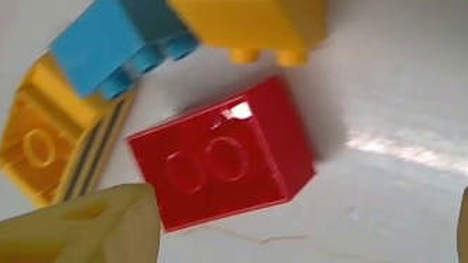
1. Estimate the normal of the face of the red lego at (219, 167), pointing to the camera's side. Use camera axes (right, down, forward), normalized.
(-0.52, 0.30, -0.80)
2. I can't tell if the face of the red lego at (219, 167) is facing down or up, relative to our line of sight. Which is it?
down
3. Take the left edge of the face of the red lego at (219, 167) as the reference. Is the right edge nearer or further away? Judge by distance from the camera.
nearer
